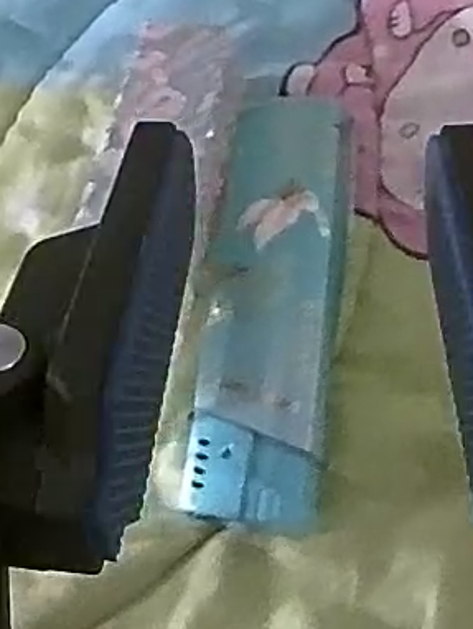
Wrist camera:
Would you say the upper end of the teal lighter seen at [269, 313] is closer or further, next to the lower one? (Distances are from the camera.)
further
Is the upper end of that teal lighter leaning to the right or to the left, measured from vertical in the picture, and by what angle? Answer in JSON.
{"direction": "right", "degrees": 7}
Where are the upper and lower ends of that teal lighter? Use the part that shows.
[297, 95] and [242, 529]
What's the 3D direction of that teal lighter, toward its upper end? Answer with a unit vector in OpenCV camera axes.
x=0.14, y=-0.92, z=0.36
